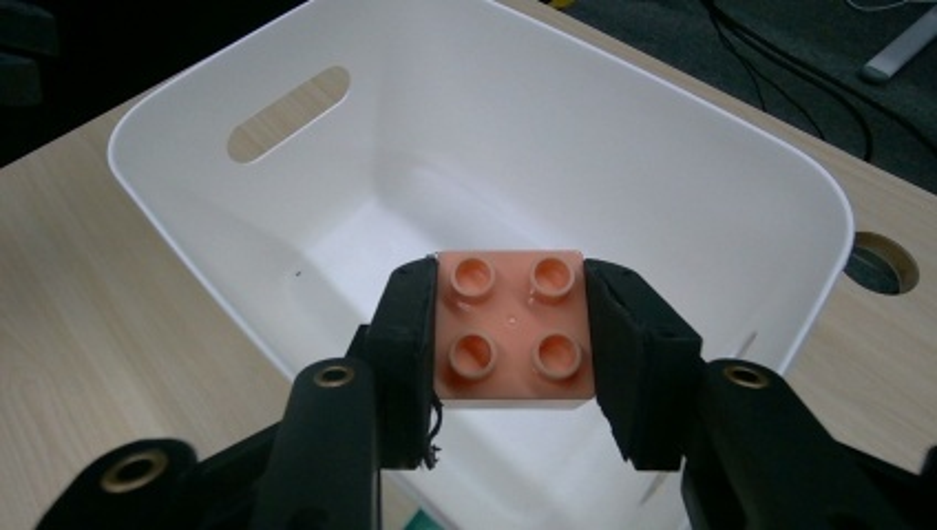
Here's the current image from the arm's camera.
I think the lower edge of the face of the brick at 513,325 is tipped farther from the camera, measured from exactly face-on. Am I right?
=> No.
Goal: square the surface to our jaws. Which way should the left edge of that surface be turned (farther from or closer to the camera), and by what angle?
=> Turn it 3° closer to the camera.
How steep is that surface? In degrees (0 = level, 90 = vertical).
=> 4°.
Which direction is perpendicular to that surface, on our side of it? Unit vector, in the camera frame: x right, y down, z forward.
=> (-0.04, -0.46, -0.89)
